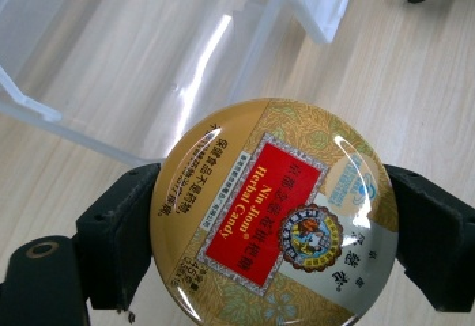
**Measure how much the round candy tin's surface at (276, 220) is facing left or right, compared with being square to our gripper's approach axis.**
0 deg

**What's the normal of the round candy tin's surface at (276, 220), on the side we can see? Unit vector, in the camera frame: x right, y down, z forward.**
x=-0.02, y=-0.14, z=-0.99

